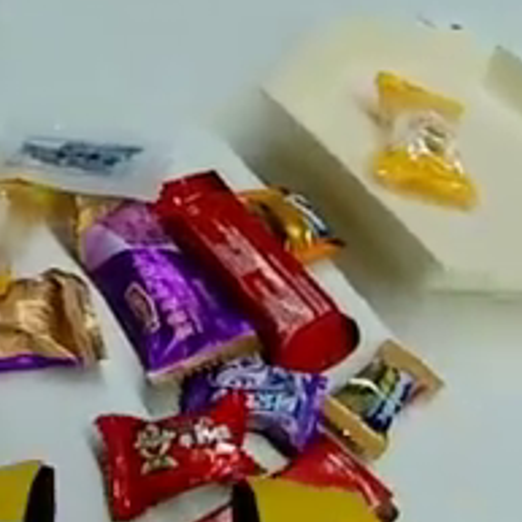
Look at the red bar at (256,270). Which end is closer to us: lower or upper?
The lower end
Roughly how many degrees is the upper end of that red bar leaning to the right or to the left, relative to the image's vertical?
To the left by 39 degrees
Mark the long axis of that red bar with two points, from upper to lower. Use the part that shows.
(175,173) and (334,367)
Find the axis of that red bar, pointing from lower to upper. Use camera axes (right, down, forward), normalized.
x=-0.58, y=-0.69, z=0.43
